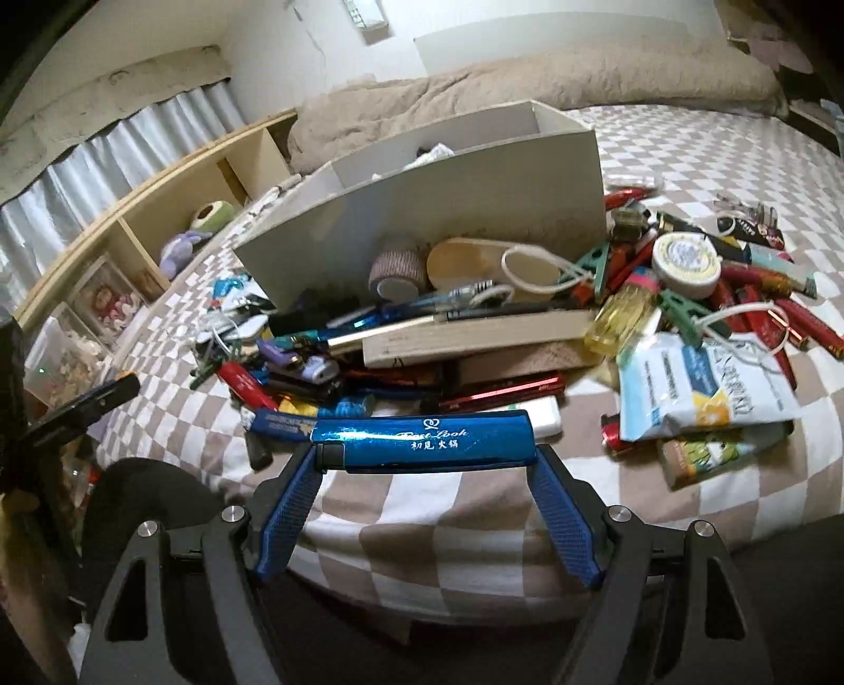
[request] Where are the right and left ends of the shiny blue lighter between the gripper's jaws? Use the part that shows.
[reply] (535, 439) and (311, 445)
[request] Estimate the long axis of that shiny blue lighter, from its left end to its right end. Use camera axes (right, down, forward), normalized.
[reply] x=1.00, y=-0.02, z=0.02
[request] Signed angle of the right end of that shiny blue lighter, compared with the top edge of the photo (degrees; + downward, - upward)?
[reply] -2
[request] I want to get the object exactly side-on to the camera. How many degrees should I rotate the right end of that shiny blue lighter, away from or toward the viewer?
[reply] Turn it 1 degree toward the viewer
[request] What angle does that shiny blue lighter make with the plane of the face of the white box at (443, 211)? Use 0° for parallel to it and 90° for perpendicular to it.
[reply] 10 degrees
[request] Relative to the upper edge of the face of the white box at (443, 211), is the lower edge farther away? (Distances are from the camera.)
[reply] Yes
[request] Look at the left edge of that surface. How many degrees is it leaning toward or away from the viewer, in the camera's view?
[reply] 5 degrees away
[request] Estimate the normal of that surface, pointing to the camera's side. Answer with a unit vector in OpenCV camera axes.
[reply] x=-0.14, y=0.70, z=-0.70
